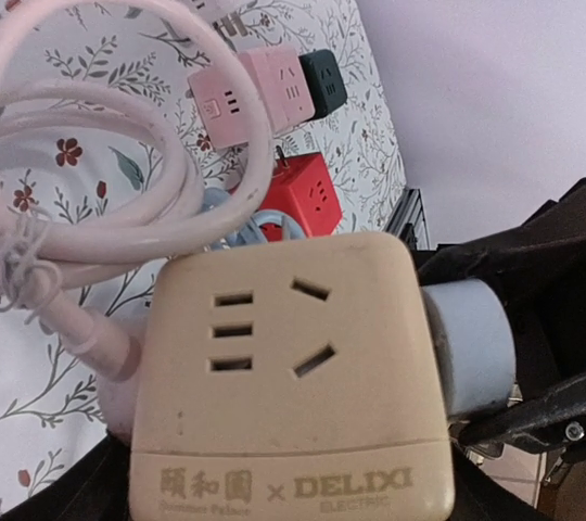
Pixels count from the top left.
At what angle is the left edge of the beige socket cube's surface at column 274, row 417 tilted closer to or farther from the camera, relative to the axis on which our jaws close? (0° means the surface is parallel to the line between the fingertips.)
11° farther from the camera
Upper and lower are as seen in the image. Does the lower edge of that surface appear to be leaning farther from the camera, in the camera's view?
no
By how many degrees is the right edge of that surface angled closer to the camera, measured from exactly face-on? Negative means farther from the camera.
11
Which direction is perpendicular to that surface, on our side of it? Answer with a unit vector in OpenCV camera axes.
(-0.15, -0.54, -0.83)
